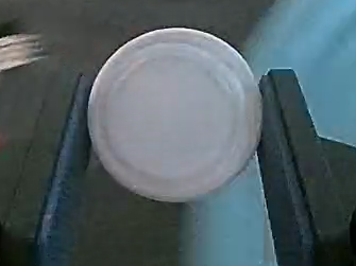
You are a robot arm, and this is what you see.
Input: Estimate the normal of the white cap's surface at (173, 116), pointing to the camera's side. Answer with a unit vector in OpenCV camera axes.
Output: x=-0.02, y=-0.10, z=-0.99
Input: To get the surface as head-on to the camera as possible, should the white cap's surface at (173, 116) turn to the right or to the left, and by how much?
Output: turn it 2° to the right
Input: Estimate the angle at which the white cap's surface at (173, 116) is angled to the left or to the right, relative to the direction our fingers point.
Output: 4° to the left
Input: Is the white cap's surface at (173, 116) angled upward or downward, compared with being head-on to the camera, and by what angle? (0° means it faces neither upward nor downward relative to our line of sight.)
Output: 7° upward
